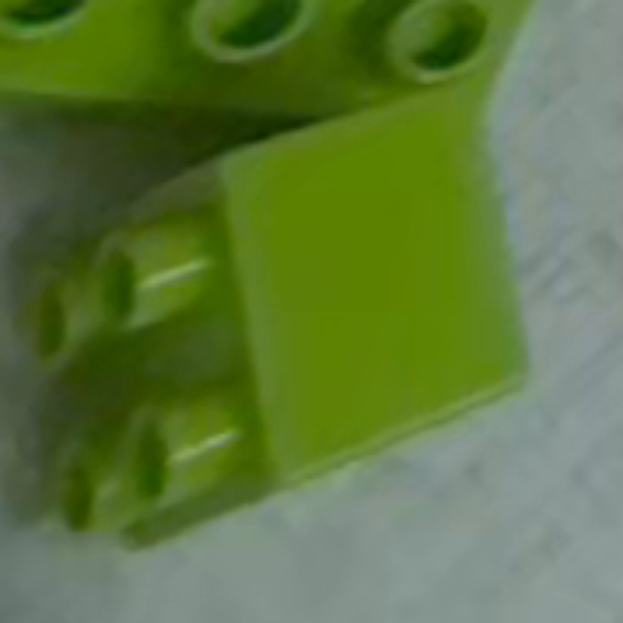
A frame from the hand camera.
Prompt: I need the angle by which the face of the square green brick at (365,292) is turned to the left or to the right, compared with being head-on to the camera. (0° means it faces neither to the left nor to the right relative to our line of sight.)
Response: 16 deg right.

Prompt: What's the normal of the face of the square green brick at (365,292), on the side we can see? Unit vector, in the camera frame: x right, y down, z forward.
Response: x=0.26, y=-0.14, z=-0.96

